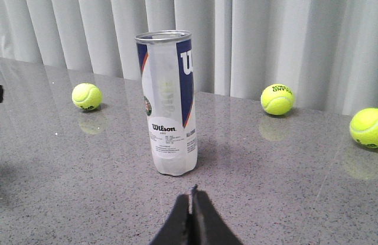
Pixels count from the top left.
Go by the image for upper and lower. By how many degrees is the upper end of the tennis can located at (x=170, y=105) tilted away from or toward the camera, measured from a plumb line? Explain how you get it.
Ends: upper (x=163, y=30); lower (x=176, y=175)
Axis, lower to upper (right, down, forward): x=-0.06, y=-0.89, z=-0.44
Up: x=-0.05, y=-0.91, z=-0.42
Result: Toward by 2°
